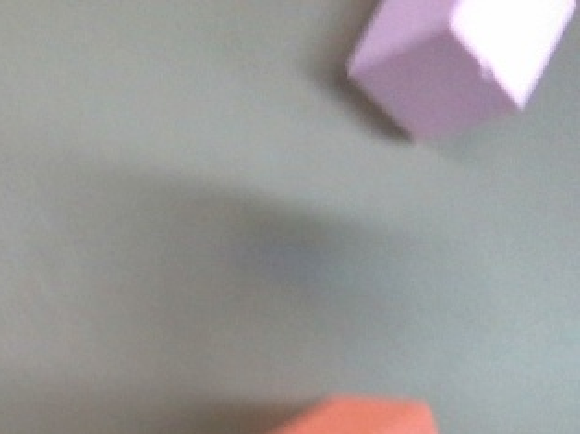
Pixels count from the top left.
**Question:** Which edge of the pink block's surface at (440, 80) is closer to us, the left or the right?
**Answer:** The right edge

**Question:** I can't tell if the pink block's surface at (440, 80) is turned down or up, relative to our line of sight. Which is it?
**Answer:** Down

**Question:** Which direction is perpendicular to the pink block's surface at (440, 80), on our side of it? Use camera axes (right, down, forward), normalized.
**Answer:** x=-0.32, y=0.82, z=-0.47

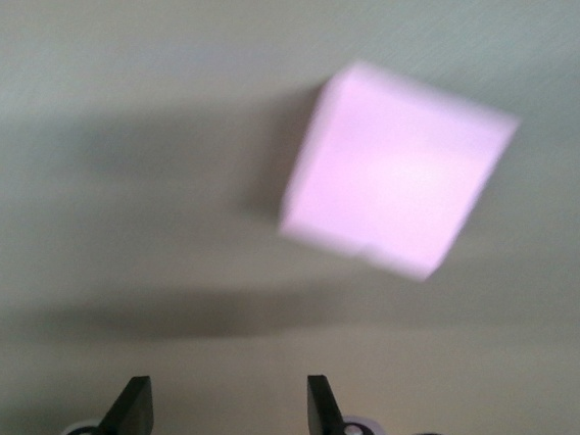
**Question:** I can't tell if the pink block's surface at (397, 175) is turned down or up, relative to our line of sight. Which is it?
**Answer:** Down

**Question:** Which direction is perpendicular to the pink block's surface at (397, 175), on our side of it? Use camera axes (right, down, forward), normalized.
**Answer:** x=0.00, y=0.24, z=-0.97

